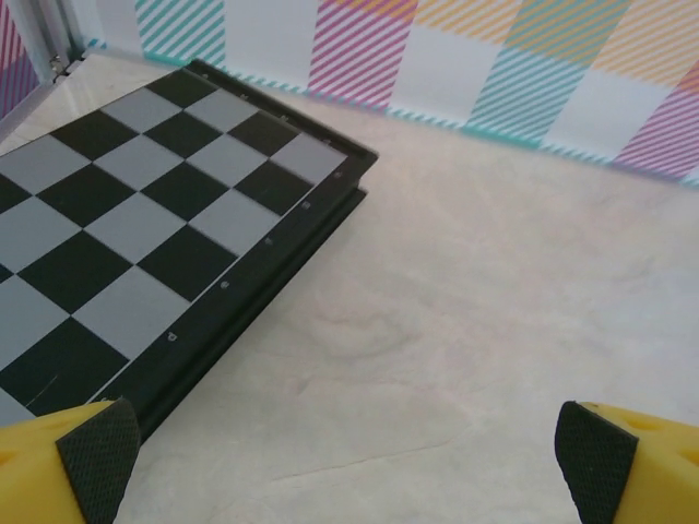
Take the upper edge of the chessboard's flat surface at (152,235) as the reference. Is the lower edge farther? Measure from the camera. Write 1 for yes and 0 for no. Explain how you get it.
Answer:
Normal (right, down, forward): [0.19, -0.59, -0.78]
Result: 0
